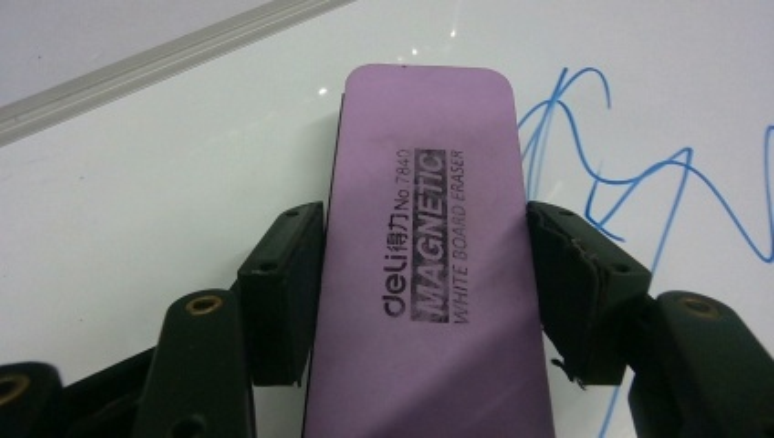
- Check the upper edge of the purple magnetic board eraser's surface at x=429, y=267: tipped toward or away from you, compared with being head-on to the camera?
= Away.
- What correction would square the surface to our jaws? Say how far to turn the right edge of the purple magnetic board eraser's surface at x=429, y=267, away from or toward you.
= Turn it toward me by 1°.
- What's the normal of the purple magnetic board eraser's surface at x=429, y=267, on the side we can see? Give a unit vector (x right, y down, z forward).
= (0.01, -0.40, -0.92)
